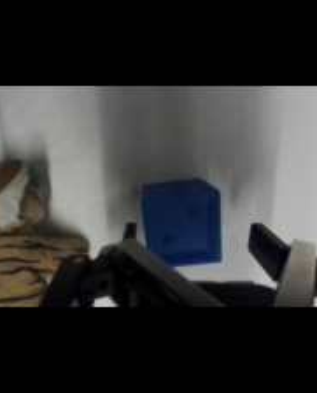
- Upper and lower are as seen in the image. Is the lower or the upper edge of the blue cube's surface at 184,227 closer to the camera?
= Upper
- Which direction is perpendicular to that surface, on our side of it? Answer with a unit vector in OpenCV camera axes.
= [0.06, 0.20, -0.98]
